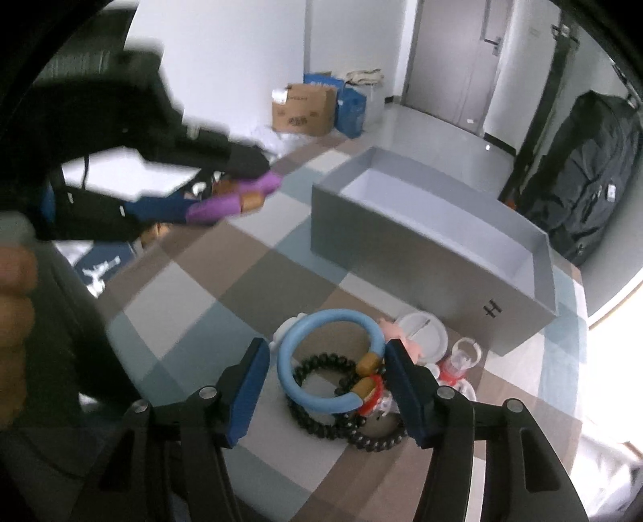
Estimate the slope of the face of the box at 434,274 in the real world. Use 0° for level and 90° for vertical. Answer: 89°
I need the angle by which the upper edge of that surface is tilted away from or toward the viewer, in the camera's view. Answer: 42° toward
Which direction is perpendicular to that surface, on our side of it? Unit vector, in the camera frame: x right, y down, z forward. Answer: [-0.56, 0.61, -0.56]
